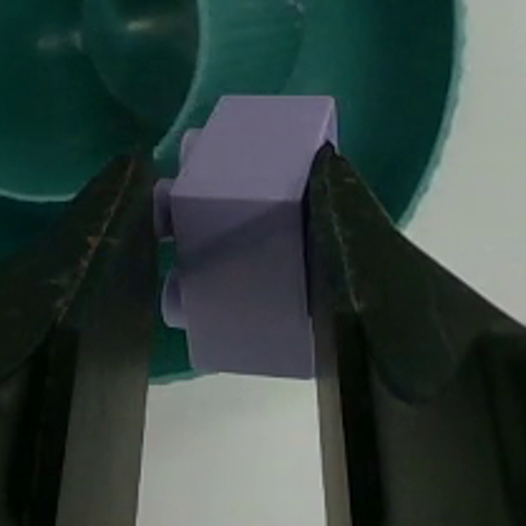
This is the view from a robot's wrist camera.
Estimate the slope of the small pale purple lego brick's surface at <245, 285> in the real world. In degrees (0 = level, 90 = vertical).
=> 21°.
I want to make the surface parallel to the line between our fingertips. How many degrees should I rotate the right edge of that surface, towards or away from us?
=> Turn it 9° away from us.
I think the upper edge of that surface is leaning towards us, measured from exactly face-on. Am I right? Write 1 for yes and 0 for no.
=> 1
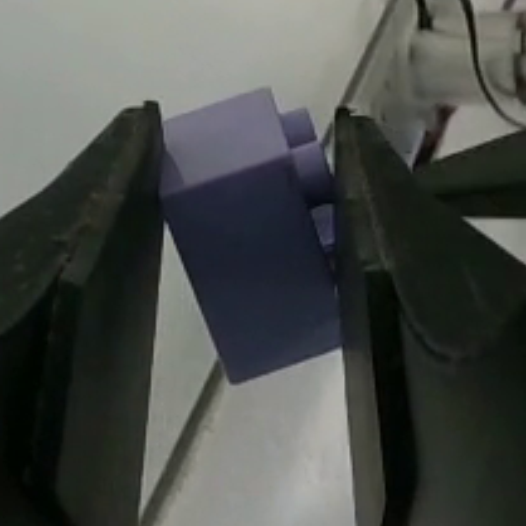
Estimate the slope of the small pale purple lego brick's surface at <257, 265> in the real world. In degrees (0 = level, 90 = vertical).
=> 58°.
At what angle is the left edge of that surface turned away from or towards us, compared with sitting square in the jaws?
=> 6° towards.
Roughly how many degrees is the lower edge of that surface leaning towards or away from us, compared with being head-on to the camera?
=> 34° away.
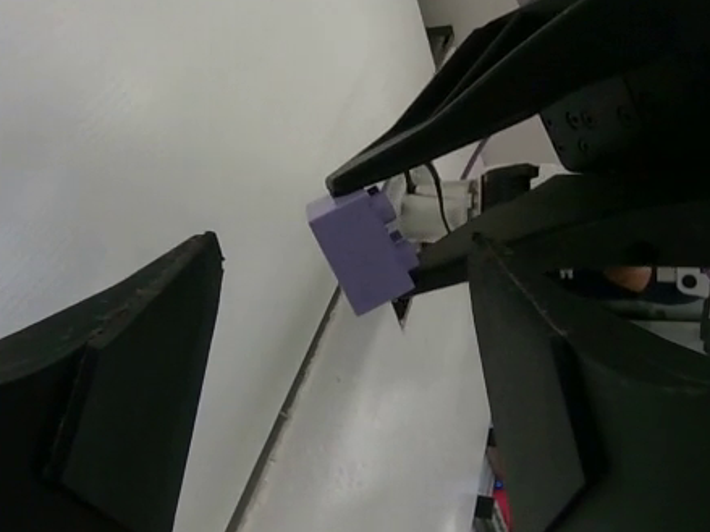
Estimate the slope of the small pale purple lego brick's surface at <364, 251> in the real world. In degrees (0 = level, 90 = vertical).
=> 60°.
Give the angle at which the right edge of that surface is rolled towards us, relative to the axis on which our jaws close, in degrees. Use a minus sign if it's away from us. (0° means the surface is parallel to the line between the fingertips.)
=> -6
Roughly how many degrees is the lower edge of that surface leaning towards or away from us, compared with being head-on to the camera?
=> 14° away.
